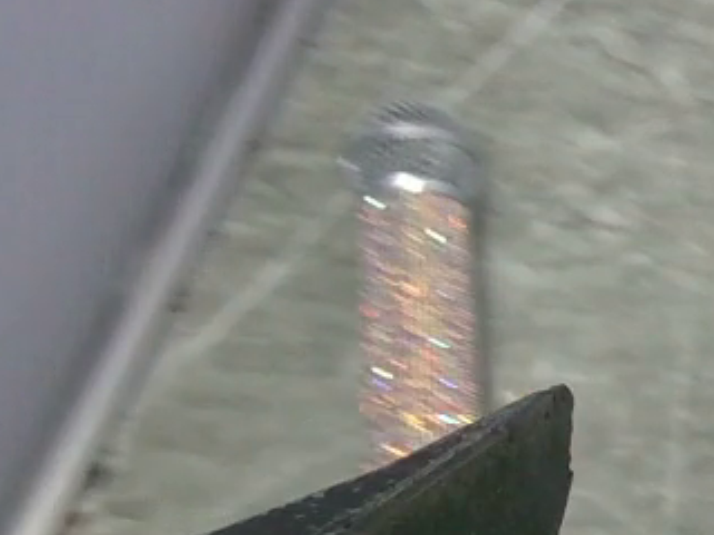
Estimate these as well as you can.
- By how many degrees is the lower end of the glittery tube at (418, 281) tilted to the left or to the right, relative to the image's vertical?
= to the right by 3 degrees
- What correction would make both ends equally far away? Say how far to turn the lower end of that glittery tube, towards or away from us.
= turn it away from us by 27 degrees
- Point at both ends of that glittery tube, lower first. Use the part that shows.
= (427, 456) and (410, 103)
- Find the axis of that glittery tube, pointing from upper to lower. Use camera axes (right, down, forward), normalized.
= x=0.01, y=0.89, z=-0.45
